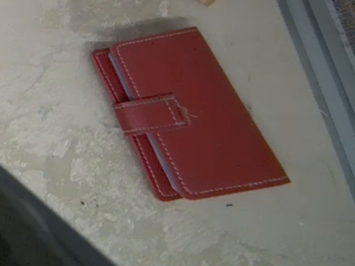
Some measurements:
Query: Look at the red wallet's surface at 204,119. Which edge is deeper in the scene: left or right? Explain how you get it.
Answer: Normal (right, down, forward): x=0.51, y=-0.11, z=-0.85
Result: right
